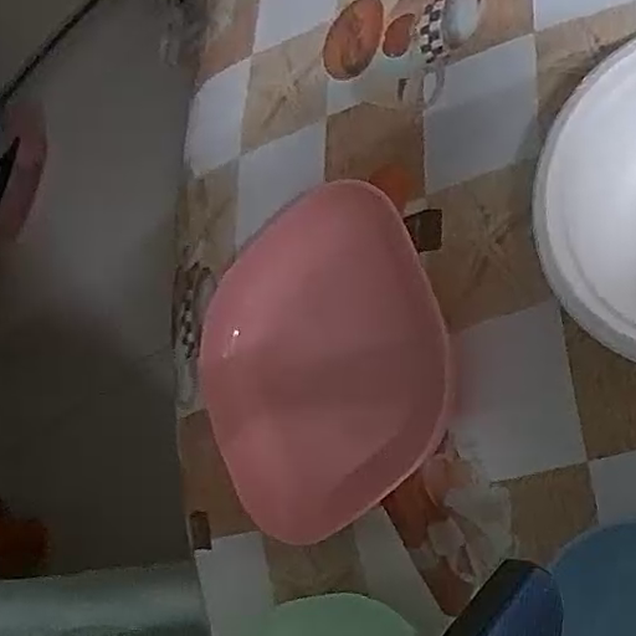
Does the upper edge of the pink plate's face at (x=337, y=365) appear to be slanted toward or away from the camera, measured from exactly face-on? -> away from the camera
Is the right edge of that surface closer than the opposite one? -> yes
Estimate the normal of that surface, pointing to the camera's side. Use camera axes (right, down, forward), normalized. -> (-0.65, -0.18, -0.74)
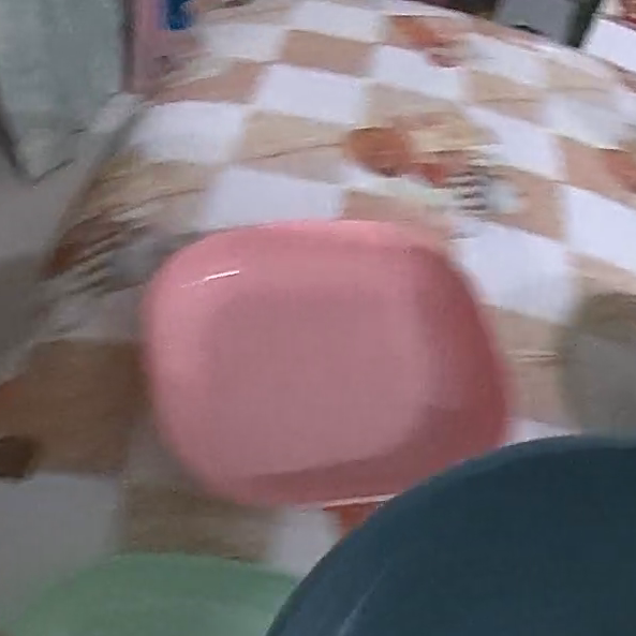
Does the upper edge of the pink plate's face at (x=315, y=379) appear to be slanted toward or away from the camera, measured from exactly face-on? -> away from the camera
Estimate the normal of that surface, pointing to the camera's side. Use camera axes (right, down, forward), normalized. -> (0.12, -0.60, -0.79)
